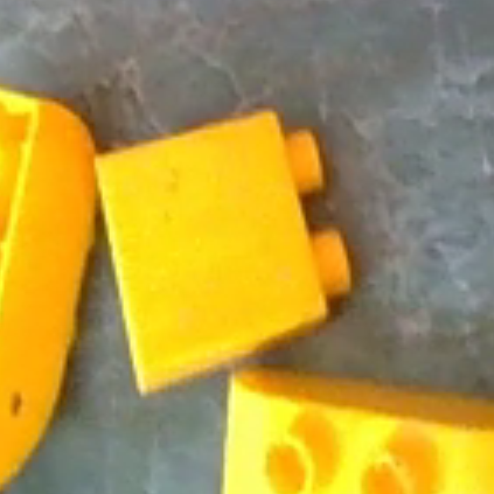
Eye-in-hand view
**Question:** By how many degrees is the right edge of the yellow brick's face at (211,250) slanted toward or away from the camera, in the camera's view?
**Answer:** 3° away from the camera

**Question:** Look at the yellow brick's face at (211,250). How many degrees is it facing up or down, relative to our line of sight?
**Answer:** 9° up

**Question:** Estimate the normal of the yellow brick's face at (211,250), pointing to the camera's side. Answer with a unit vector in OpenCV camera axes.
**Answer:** x=0.07, y=-0.16, z=-0.98

